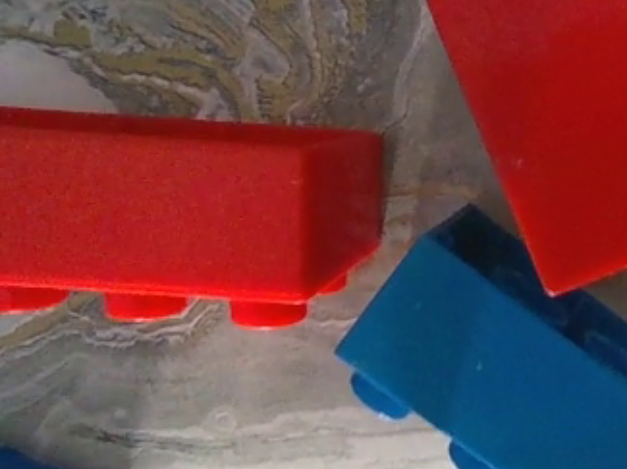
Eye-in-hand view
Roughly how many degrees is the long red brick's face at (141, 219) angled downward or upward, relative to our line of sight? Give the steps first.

Normal (right, down, forward): (-0.34, 0.17, -0.93)
Result: 10 degrees downward.

